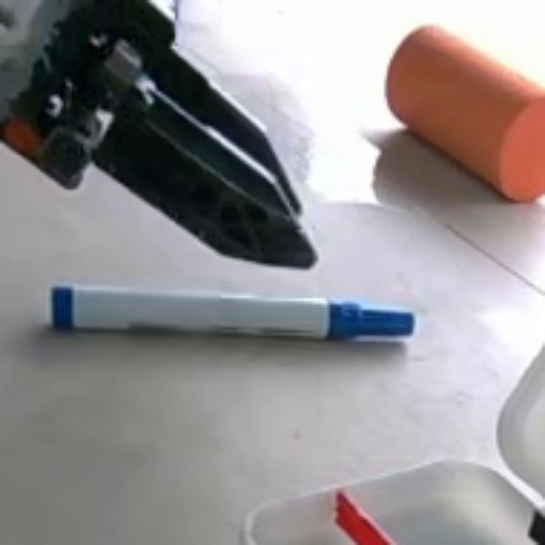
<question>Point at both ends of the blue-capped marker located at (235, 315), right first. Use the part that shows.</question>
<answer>(414, 325) and (52, 305)</answer>
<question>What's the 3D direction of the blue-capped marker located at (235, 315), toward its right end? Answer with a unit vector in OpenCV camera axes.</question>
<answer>x=0.97, y=0.06, z=0.22</answer>
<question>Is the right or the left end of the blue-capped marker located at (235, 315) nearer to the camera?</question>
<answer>the left end</answer>
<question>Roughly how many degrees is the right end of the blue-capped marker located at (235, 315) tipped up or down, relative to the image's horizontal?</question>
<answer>3° down</answer>
